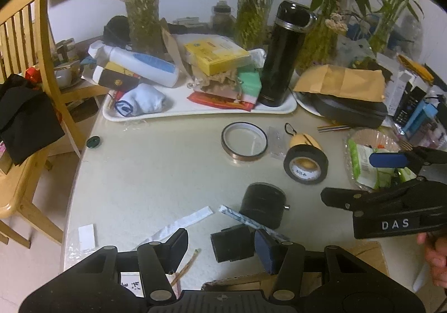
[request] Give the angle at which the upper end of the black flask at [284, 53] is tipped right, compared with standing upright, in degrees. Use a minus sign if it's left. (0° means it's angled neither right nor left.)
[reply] -1
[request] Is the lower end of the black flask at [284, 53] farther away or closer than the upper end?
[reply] Farther away
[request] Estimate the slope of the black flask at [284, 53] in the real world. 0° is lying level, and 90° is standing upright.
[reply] 88 degrees
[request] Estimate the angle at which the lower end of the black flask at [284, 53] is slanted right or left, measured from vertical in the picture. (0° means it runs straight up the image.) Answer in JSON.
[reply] {"direction": "left", "degrees": 15}
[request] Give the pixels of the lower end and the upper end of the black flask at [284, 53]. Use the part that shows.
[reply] [269, 106] and [297, 1]
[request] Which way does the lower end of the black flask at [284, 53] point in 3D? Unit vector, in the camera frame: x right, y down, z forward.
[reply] (-0.07, 0.60, 0.79)
